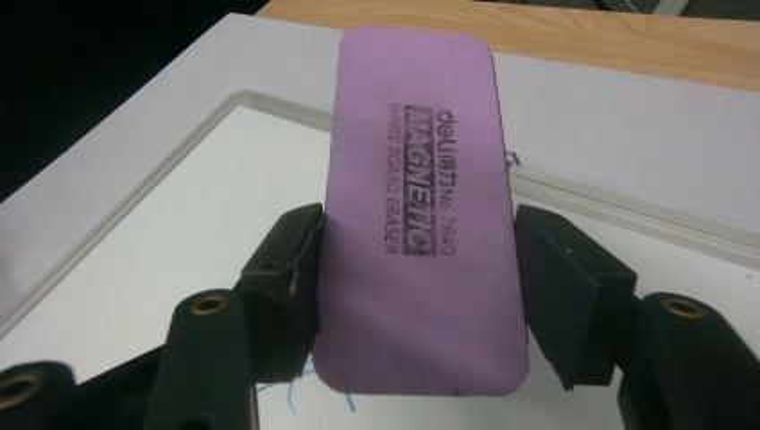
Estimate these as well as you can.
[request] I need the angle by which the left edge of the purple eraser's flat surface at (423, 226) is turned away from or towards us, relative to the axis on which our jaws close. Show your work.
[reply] Normal (right, down, forward): (0.01, -0.32, -0.95)
Line between the fingertips: (1.00, 0.01, 0.01)
Result: 0°
